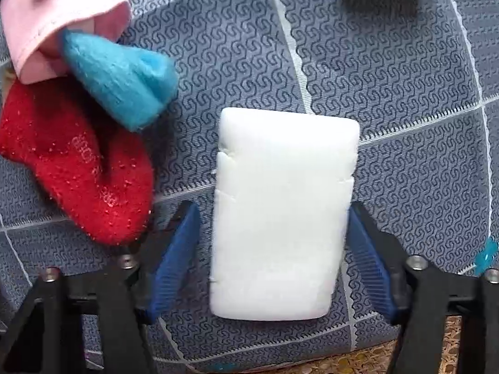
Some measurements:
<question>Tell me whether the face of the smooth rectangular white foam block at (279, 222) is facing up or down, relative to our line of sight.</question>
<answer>down</answer>
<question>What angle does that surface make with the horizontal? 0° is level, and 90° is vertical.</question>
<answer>2 degrees</answer>
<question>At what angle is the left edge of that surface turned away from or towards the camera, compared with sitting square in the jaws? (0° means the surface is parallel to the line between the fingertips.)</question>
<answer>4 degrees towards</answer>
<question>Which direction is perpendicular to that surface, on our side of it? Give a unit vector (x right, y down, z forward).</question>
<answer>x=-0.01, y=0.21, z=-0.98</answer>
